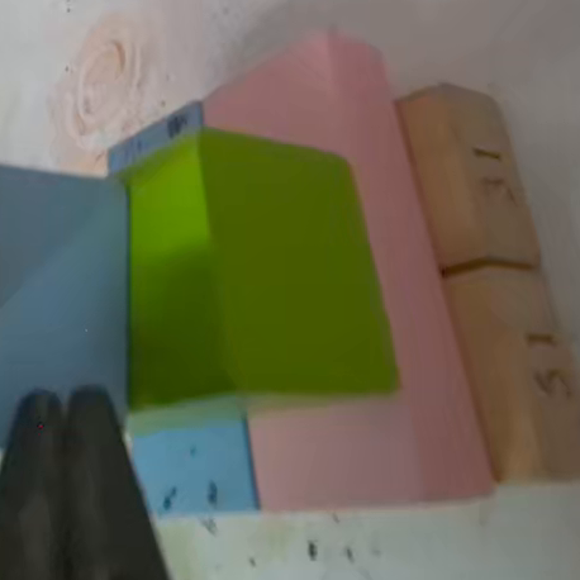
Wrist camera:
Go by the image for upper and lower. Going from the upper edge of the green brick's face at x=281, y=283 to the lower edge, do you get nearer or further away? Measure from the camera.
Nearer
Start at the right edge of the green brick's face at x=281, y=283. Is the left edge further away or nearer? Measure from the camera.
Nearer
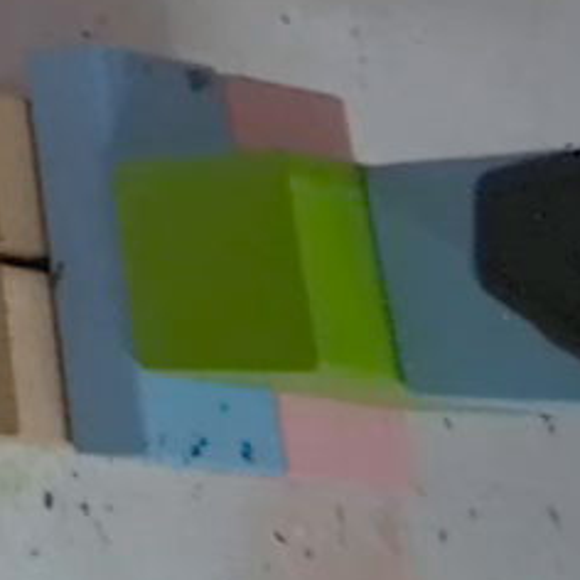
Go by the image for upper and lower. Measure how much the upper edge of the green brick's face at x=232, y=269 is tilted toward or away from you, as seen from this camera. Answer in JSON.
{"direction": "away", "degrees": 1}
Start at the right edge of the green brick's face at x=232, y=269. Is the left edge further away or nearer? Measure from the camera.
Further away
